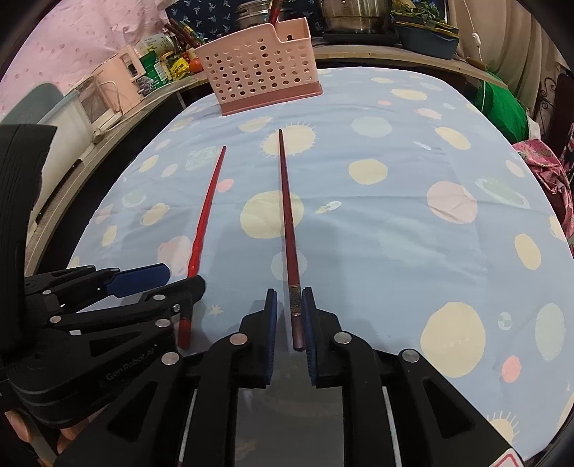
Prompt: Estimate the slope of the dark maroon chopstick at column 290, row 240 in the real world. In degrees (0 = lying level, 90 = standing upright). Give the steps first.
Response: Ends: upper column 280, row 129; lower column 299, row 351
Axis, lower to upper (right, down, forward): [-0.06, -0.80, 0.59]
Up: [-0.23, -0.57, -0.79]
Result: 1 degree.

